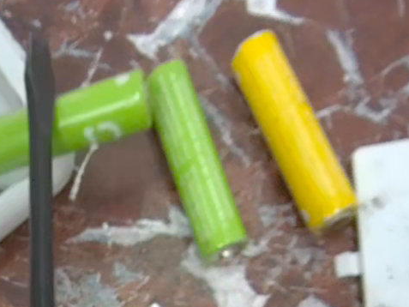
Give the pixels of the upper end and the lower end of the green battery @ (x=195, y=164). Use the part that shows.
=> (x=160, y=65) and (x=227, y=256)
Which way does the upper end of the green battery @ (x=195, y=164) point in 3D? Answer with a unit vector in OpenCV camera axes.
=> x=-0.37, y=-0.81, z=0.46
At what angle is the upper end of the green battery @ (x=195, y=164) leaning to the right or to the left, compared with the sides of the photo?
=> 19 degrees left
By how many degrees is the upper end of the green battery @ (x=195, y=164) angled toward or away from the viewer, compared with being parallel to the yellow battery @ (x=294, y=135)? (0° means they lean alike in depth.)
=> 2 degrees away
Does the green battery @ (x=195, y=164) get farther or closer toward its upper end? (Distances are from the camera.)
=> farther
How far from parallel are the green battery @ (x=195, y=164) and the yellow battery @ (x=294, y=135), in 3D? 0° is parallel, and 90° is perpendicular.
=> 6 degrees
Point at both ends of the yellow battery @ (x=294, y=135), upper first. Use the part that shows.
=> (x=246, y=39) and (x=338, y=225)
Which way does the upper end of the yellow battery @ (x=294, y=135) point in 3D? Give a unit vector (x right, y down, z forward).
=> x=-0.45, y=-0.79, z=0.42
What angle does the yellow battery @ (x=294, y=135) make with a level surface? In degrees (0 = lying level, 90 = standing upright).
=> 1 degree
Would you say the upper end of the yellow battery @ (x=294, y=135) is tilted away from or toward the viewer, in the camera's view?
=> away
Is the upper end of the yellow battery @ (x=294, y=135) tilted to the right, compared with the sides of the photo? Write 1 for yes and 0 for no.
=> 0
